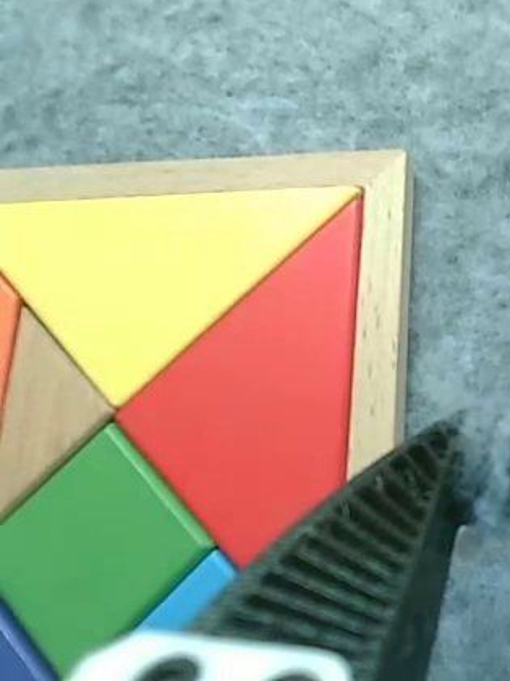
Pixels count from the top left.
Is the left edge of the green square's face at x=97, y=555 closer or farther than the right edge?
Farther.

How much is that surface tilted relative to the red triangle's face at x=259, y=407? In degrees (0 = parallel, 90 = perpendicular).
1°.

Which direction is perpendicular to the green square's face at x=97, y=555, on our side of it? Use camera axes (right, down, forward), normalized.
(-0.38, -0.27, -0.89)

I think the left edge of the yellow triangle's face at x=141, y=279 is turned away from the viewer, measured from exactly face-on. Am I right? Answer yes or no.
Yes.

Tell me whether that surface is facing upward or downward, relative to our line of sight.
Up.

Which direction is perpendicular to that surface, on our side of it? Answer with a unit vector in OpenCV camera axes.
(-0.38, -0.28, -0.88)

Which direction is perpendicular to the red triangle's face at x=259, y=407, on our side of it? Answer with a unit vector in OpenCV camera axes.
(-0.37, -0.27, -0.89)

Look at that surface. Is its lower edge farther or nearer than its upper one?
Nearer.

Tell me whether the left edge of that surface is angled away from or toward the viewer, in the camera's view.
Away.

